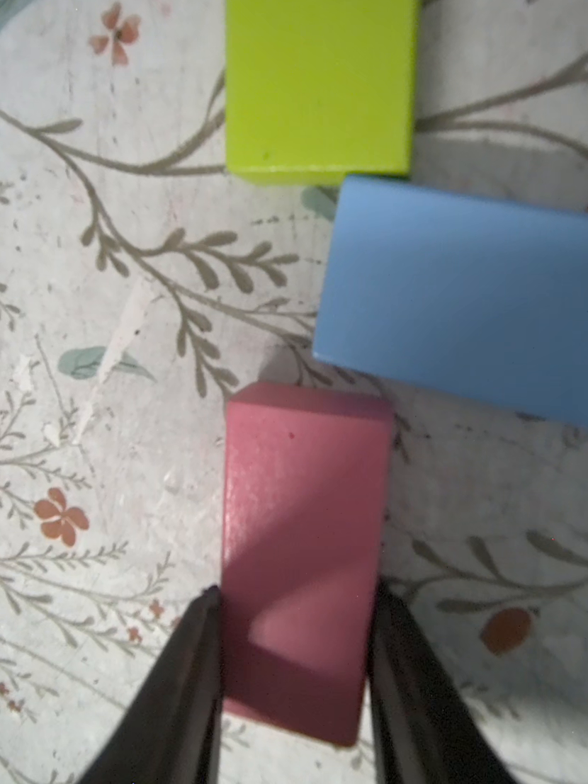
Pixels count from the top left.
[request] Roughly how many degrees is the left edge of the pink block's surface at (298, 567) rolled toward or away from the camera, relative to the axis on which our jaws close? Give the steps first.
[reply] Normal (right, down, forward): [-0.19, 0.22, -0.96]
Line between the fingertips: [1.00, 0.01, -0.03]
Result: 9° away from the camera
